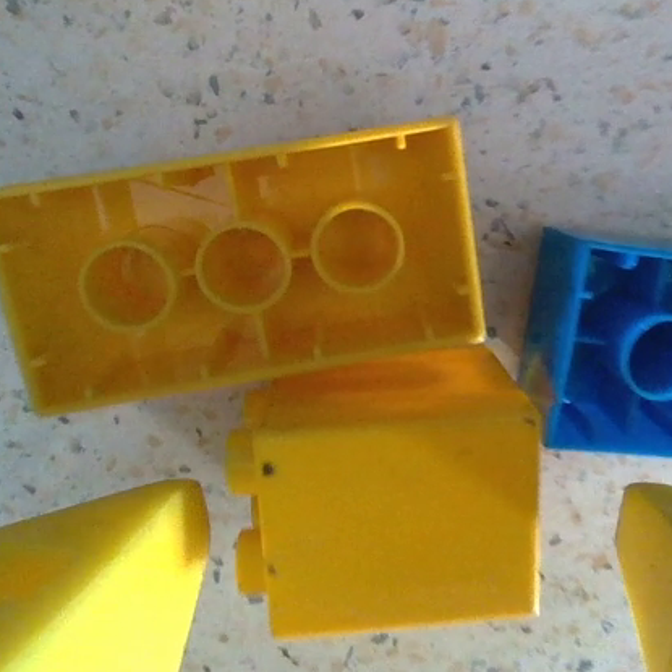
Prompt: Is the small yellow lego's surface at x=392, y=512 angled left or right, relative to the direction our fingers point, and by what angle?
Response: 7° right

